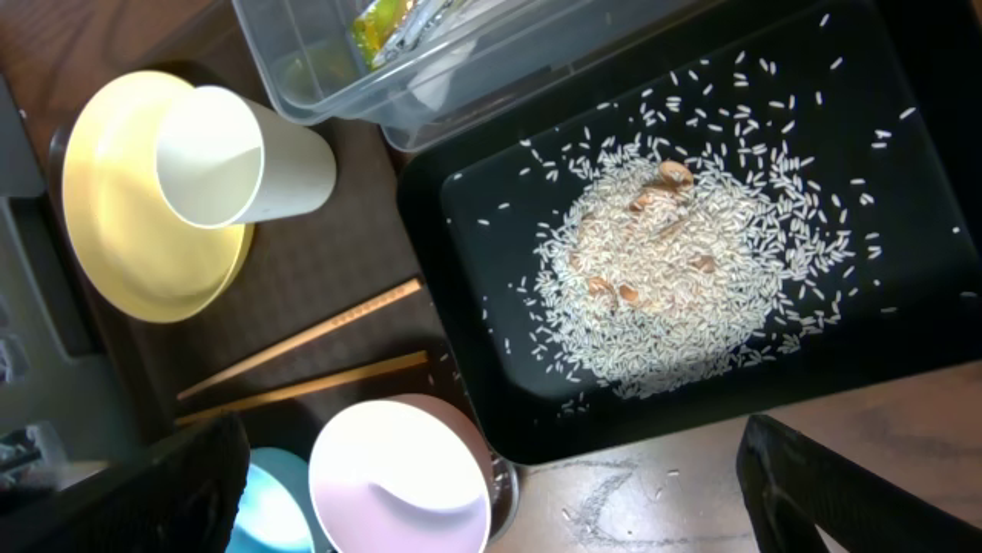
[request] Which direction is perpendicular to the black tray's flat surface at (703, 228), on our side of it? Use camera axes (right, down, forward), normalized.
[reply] (-0.30, 0.10, -0.95)
